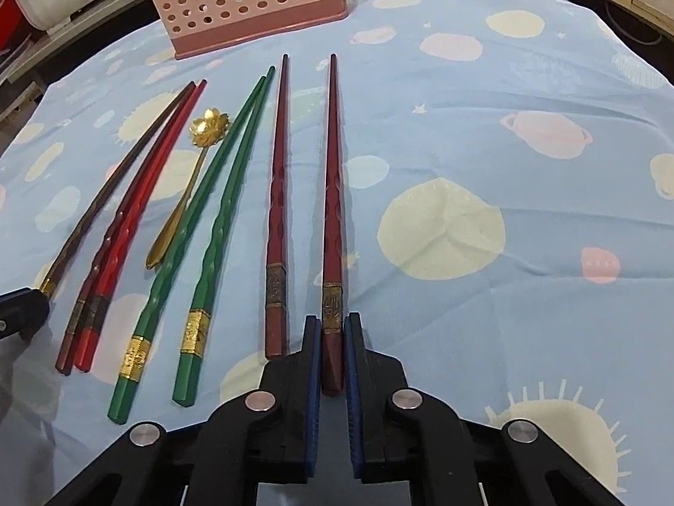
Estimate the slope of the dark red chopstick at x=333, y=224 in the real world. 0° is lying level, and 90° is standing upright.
2 deg
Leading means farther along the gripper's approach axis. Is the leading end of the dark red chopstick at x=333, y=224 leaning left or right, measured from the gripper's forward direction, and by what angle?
0 deg
